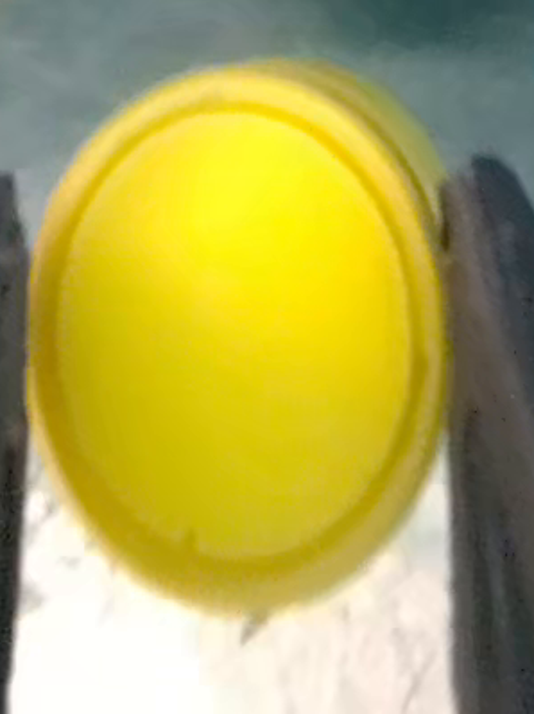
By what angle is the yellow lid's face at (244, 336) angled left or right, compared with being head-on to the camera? 9 deg left.
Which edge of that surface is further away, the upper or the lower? Lower.
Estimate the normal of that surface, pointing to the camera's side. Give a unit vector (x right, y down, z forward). (-0.14, 0.30, -0.94)
